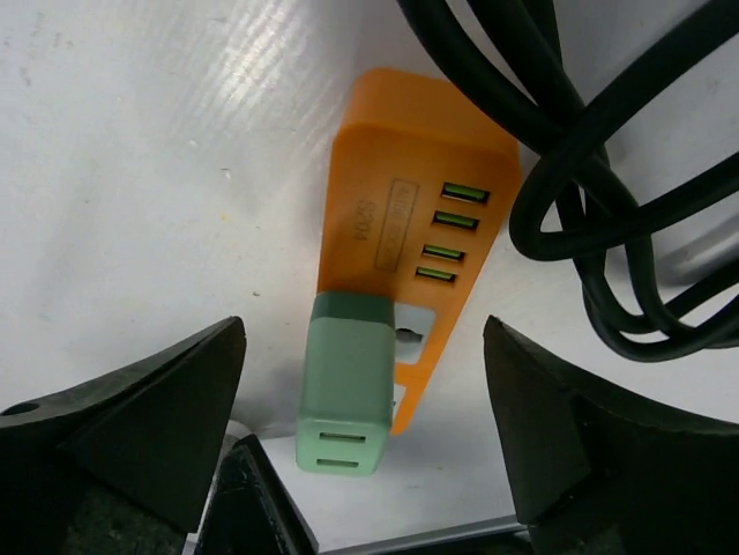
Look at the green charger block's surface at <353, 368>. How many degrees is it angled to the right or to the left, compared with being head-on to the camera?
2° to the right

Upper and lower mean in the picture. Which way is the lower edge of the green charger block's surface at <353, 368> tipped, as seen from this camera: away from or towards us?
Towards us

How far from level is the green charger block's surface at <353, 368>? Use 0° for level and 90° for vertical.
71°

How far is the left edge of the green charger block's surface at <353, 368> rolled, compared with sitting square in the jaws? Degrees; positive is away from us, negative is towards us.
-5

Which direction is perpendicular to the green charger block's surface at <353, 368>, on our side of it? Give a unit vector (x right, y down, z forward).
[0.06, -0.41, -0.91]

